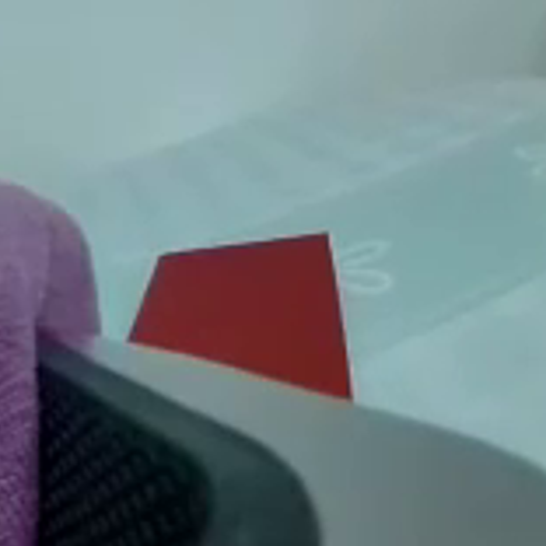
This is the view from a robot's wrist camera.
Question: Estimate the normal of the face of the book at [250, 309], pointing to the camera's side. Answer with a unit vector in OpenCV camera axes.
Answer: [-0.15, -0.84, -0.52]

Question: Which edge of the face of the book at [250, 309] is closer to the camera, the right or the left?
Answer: the right edge

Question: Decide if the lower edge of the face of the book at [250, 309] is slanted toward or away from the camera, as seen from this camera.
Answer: toward the camera

